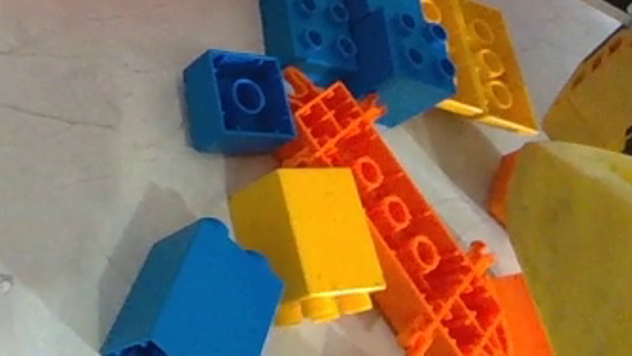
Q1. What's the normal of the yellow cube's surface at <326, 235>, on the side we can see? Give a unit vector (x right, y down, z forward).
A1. [0.59, -0.32, -0.74]

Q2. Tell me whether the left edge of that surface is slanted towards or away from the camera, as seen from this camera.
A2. Towards

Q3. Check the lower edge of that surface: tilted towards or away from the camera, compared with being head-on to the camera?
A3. Towards

